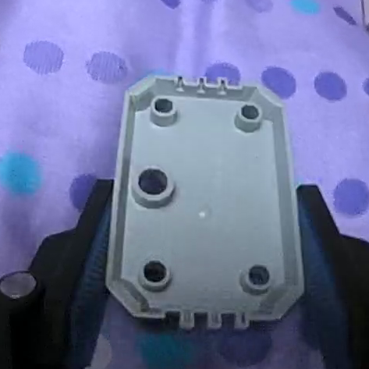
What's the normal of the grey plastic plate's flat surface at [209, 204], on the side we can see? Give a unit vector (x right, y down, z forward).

[0.10, -0.47, -0.88]

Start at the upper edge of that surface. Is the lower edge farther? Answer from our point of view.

No

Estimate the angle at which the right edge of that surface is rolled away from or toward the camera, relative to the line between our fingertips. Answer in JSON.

{"direction": "away", "degrees": 7}

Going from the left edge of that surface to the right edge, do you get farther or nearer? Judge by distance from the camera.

Farther

